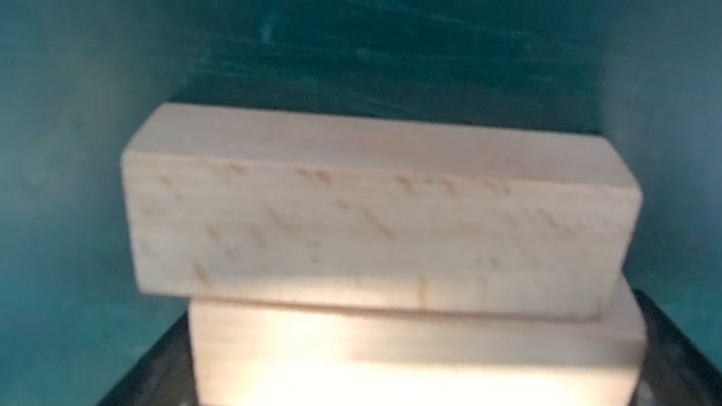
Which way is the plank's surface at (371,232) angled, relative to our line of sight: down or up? Down.
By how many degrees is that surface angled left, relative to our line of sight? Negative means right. 3
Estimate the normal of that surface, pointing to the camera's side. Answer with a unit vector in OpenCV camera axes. x=-0.07, y=0.59, z=-0.81
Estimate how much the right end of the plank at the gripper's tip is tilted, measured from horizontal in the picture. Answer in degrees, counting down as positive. 4
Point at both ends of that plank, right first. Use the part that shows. (644,238) and (113,200)
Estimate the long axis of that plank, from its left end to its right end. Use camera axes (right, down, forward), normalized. x=1.00, y=0.07, z=-0.03
